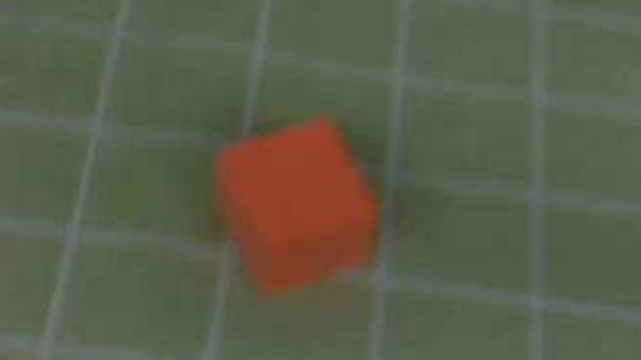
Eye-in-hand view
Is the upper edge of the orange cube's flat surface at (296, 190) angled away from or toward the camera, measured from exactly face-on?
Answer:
away from the camera
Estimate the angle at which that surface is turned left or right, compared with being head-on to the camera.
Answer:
right by 2 degrees
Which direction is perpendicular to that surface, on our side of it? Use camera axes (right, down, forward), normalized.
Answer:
[0.06, -0.48, -0.87]
